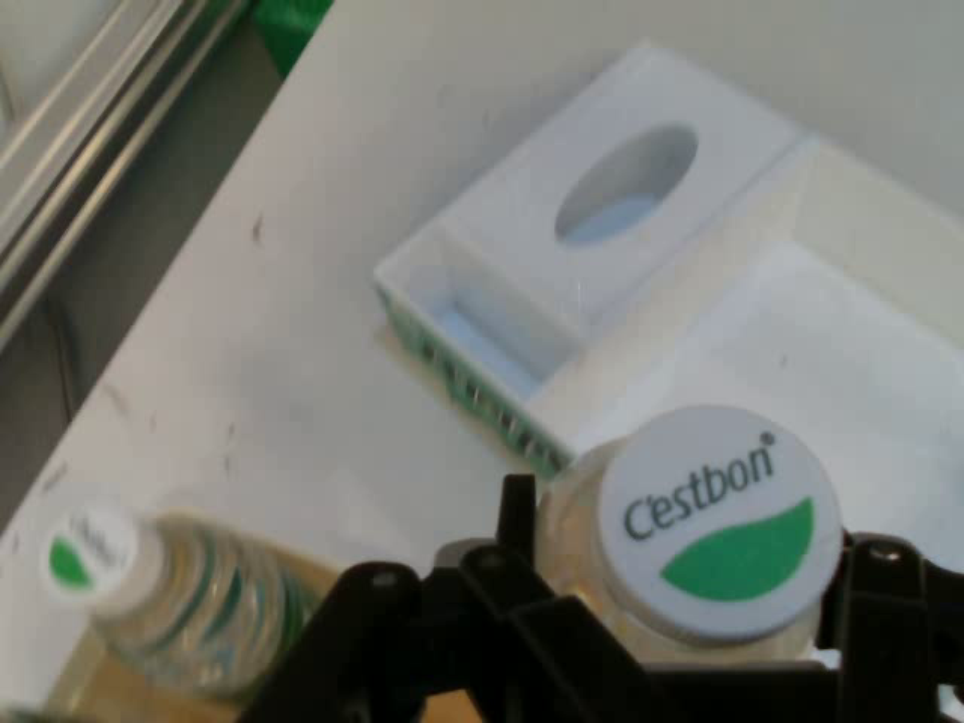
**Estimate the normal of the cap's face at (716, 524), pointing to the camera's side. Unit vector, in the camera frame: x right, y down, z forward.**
(-0.01, -0.53, -0.84)

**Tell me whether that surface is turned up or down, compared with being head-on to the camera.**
Up.

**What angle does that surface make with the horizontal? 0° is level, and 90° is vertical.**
10°.

